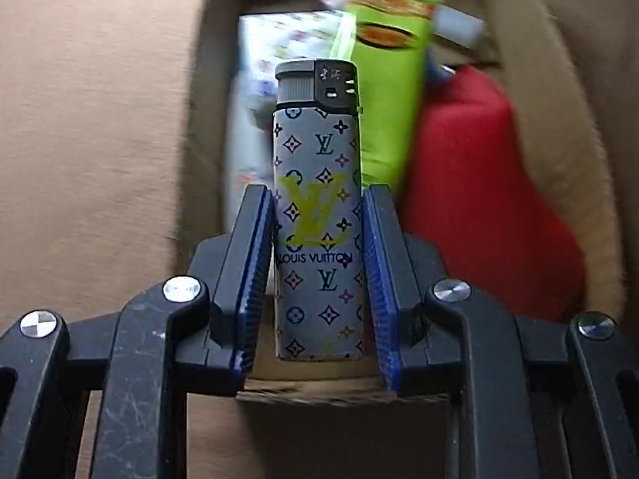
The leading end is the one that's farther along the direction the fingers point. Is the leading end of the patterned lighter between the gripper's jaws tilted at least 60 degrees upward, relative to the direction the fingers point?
no
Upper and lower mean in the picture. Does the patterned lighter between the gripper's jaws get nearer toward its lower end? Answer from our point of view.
yes
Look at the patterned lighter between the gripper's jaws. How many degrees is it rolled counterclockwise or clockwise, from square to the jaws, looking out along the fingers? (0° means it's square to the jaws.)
0 degrees
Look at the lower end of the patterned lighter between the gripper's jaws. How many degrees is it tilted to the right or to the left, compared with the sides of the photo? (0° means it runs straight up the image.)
0 degrees
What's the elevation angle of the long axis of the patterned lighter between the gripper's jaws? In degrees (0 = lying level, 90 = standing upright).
9 degrees
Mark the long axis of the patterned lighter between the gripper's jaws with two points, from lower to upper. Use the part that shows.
(319, 360) and (318, 59)
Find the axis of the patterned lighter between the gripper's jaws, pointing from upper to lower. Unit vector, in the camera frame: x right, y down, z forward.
[0.01, 0.99, -0.12]
